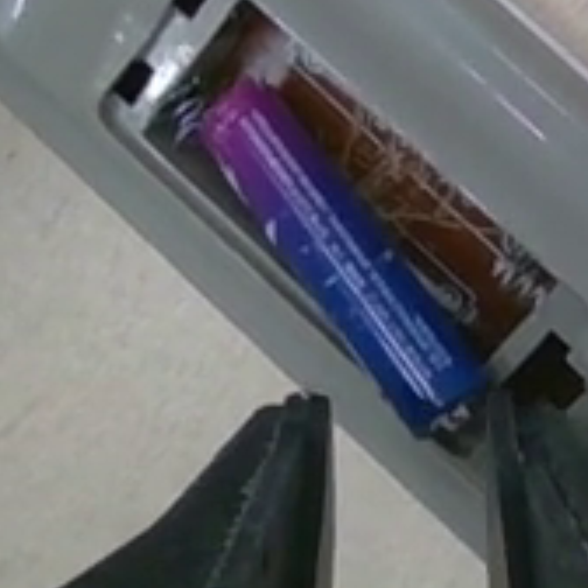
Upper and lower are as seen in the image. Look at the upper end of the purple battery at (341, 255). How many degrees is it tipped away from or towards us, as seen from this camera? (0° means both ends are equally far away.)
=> 7 deg away
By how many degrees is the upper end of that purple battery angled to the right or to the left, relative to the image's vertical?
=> 37 deg left
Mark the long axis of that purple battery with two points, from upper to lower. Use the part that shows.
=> (219, 93) and (463, 417)
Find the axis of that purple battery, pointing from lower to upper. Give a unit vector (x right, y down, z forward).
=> x=-0.60, y=-0.79, z=0.11
